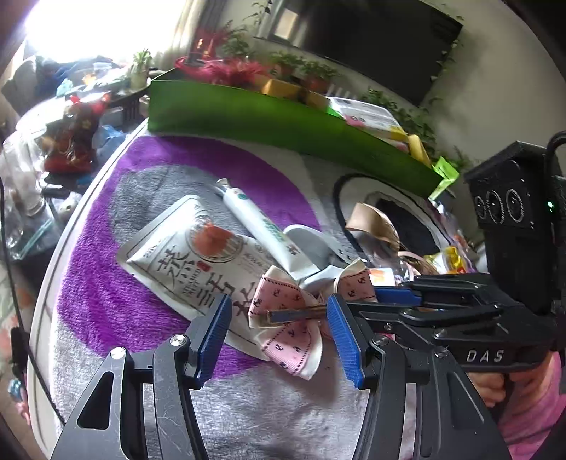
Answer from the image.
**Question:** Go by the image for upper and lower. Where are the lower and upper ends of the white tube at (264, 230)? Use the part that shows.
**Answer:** (311, 279) and (217, 181)

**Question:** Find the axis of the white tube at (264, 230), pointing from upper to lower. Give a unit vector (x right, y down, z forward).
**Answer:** x=0.64, y=0.62, z=-0.45

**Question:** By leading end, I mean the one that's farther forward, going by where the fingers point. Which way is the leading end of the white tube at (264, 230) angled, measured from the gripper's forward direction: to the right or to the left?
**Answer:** to the left

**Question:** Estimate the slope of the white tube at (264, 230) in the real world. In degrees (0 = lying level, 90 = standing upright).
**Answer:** 7 degrees

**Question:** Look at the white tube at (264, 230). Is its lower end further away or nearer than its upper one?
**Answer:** nearer

